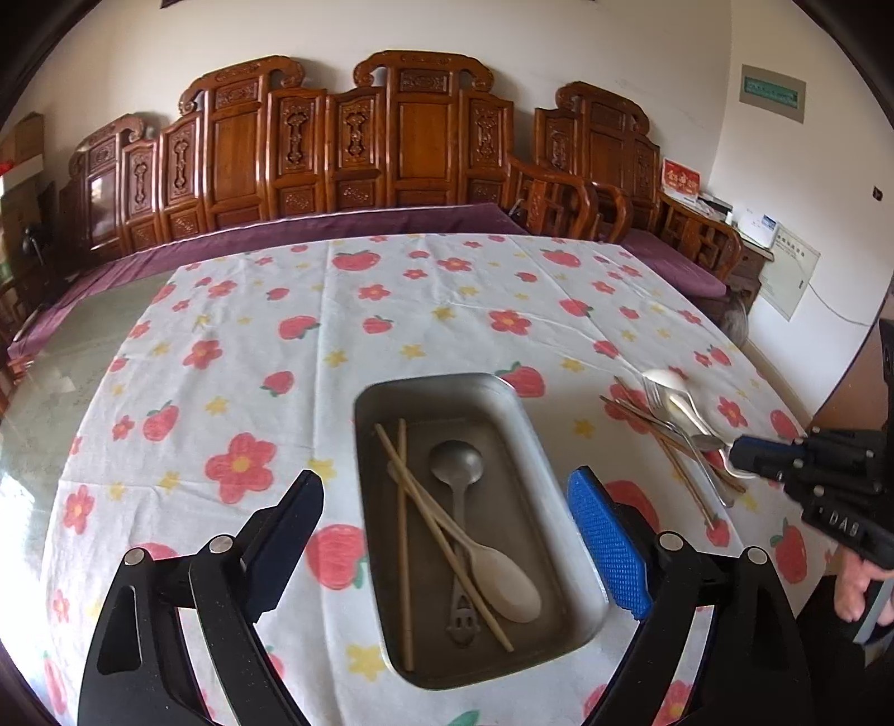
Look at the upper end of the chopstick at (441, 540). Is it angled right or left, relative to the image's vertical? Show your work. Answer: Ends: upper (377, 423); lower (511, 652)
Result: left
